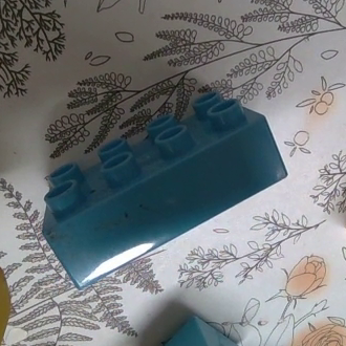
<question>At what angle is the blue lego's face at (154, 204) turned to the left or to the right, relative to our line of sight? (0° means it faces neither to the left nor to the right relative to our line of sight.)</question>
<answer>11° to the right</answer>
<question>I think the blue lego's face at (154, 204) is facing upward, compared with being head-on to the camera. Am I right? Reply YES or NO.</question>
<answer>NO</answer>
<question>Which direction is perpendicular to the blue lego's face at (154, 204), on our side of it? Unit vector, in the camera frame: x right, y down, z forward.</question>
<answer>[0.21, 0.29, -0.93]</answer>
